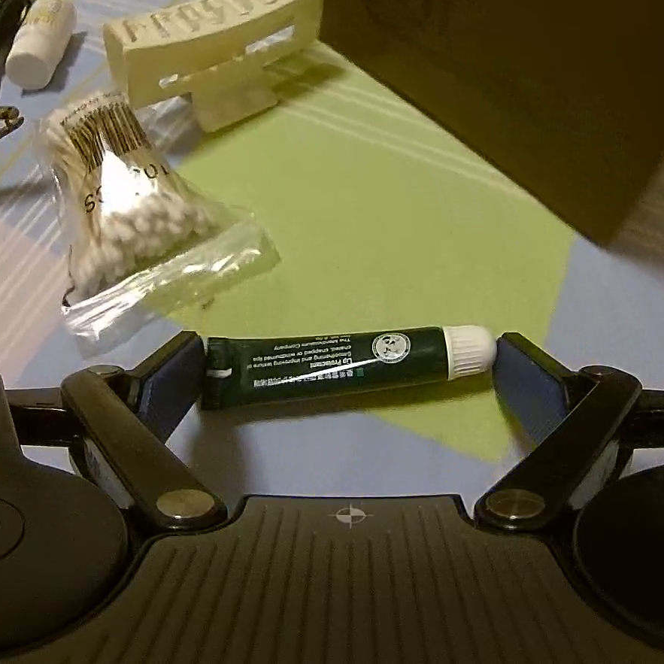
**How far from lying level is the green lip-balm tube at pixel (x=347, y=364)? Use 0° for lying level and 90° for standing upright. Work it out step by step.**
Ends: right (x=496, y=343); left (x=198, y=377)
Axis, left to right (right, down, forward): [0.99, -0.11, -0.03]
Up: [-0.02, -0.37, -0.93]
Result: 3 degrees

